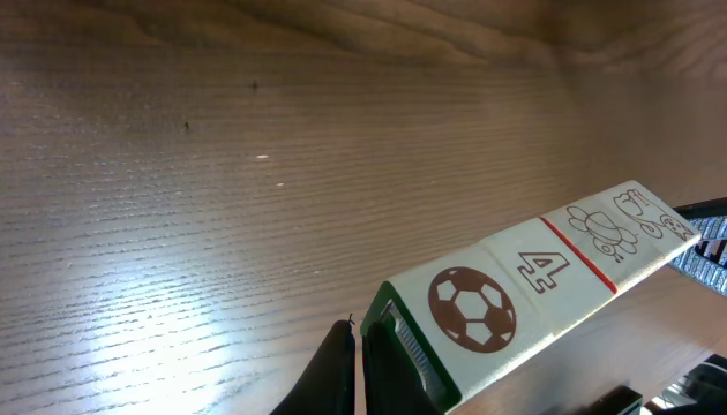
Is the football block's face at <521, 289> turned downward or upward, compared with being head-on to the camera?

up

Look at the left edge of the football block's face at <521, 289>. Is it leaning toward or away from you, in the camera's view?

toward

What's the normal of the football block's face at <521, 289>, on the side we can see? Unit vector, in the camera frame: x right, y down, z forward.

(0.23, -0.64, -0.73)

